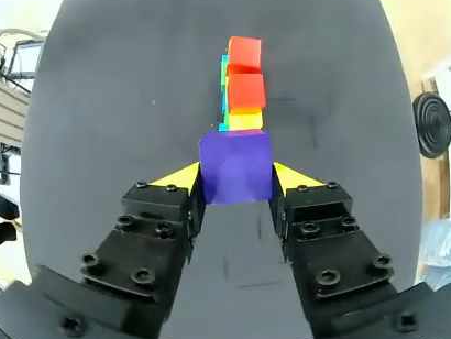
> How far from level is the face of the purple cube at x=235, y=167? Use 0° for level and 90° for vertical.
15 degrees
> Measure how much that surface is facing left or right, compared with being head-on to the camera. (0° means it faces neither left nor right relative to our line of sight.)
right by 5 degrees
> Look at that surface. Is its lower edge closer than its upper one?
no
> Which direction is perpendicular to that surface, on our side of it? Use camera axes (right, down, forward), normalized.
(0.04, 0.26, -0.96)
